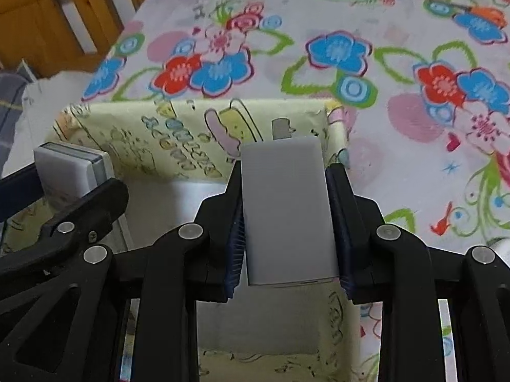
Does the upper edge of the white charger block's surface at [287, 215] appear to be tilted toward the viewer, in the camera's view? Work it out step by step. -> Normal (right, down, forward): x=-0.19, y=-0.27, z=-0.94
Result: No
